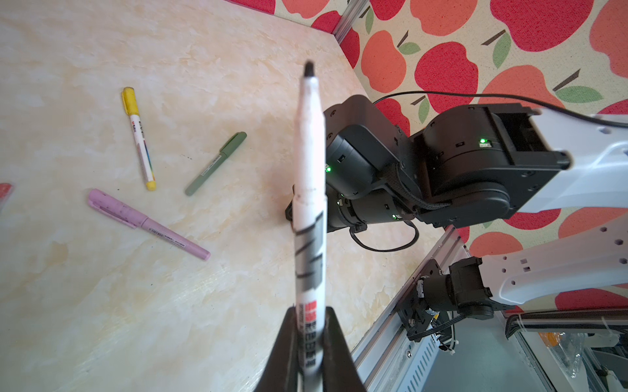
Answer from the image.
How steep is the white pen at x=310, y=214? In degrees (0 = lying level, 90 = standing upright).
36°
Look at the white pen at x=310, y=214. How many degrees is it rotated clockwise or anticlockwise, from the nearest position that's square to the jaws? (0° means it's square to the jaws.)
0°
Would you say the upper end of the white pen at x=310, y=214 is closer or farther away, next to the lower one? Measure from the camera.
Closer
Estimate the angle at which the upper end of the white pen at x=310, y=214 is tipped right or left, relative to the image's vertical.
0°
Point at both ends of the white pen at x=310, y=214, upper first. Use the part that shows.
x=310, y=60 and x=311, y=391
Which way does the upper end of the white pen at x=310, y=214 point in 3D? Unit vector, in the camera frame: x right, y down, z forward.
(0.00, -0.96, -0.29)
